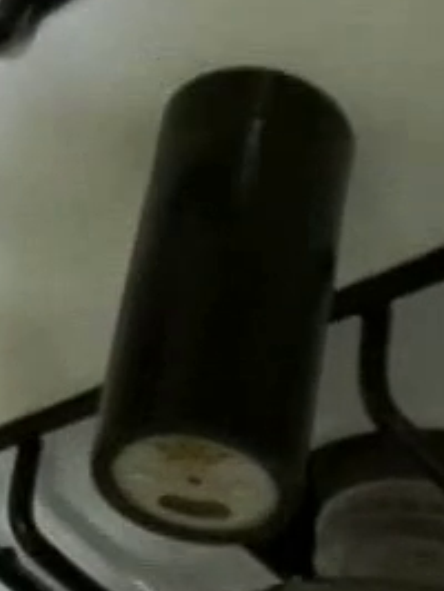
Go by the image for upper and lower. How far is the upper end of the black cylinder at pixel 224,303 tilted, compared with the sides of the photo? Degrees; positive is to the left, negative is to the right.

-10

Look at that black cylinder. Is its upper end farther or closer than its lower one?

farther

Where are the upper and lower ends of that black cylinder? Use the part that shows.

264,69 and 184,539

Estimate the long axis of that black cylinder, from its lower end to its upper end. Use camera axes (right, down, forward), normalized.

(0.14, -0.79, 0.60)

